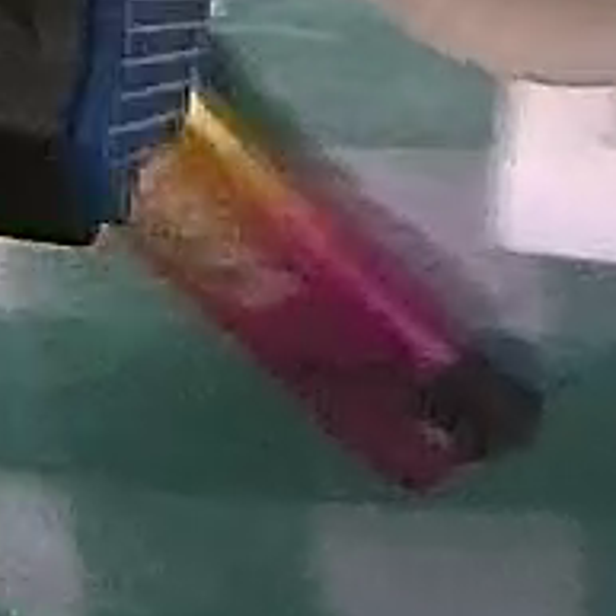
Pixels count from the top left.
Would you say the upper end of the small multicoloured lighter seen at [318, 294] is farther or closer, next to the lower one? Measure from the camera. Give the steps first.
Ends: upper [150, 114]; lower [494, 465]
Axis, lower to upper (right, down, forward): [-0.65, -0.73, -0.24]
Result: Closer
